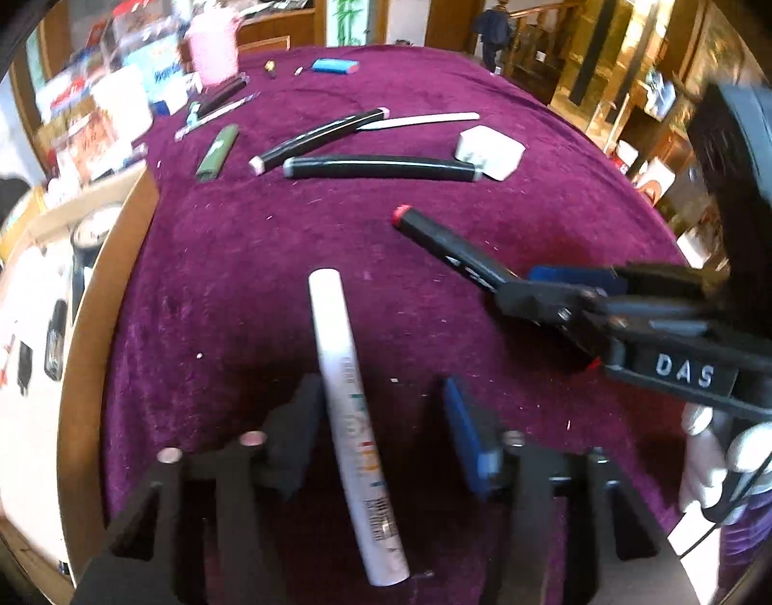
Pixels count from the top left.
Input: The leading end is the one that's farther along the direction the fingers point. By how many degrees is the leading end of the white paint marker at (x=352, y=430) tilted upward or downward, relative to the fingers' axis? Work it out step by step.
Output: Ends: upper (x=323, y=269); lower (x=392, y=584)
Axis, lower to upper (right, down, forward): [-0.23, -0.83, 0.50]
Fingers: [-0.02, -0.26, 0.96]
Result: Up by 44 degrees.
